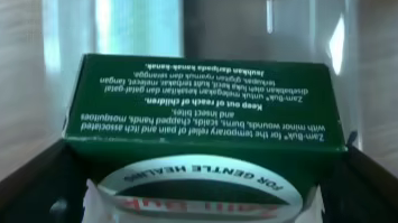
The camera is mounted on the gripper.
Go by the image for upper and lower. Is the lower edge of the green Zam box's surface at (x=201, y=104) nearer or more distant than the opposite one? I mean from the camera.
nearer
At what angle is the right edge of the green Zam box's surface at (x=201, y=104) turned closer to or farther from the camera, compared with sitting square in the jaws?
0 deg
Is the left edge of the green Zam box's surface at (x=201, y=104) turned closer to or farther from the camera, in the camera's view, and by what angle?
farther by 1 deg
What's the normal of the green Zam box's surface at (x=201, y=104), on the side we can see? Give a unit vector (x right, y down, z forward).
[-0.01, -0.40, -0.91]
